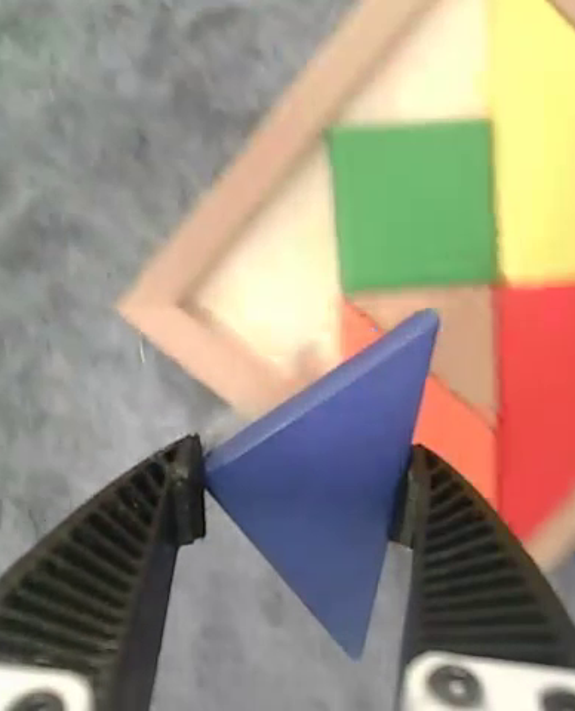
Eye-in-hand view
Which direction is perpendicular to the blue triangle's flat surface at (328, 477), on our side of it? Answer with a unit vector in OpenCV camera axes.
x=0.13, y=0.32, z=-0.94

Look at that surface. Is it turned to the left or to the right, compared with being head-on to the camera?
Right

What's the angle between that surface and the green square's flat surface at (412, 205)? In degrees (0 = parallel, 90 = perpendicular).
11°

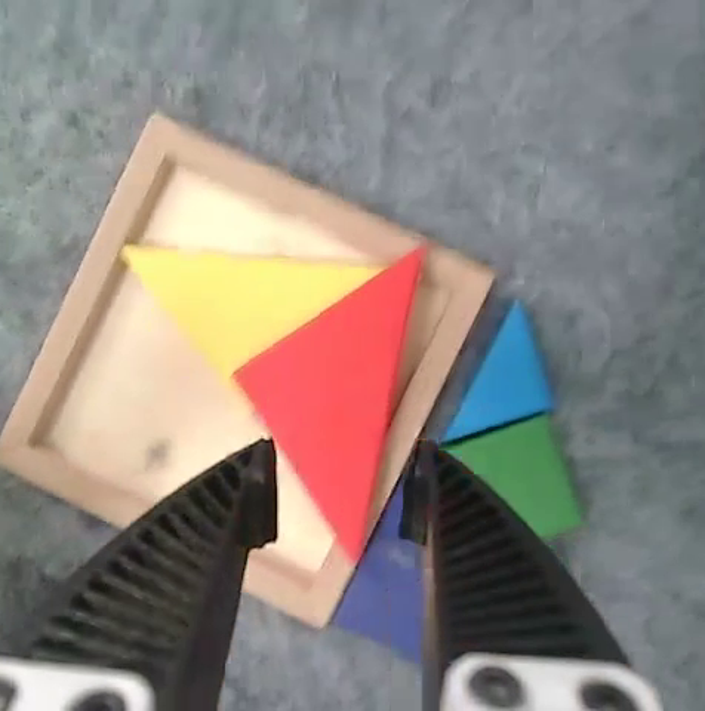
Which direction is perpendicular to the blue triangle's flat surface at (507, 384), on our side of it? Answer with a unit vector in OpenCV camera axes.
x=-0.06, y=-0.02, z=-1.00

